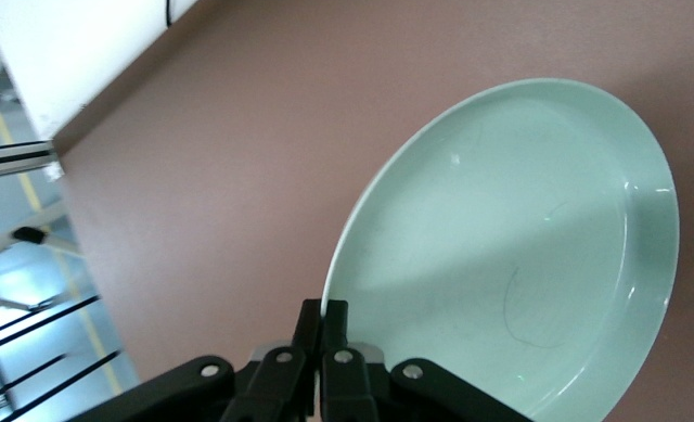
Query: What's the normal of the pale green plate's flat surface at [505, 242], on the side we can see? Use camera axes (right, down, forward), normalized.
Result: (0.33, 0.35, -0.88)
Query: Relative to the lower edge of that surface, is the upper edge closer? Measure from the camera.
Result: Yes
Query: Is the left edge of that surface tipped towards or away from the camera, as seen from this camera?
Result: Towards
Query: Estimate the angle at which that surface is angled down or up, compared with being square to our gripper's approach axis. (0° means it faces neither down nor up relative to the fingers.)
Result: 11 degrees down
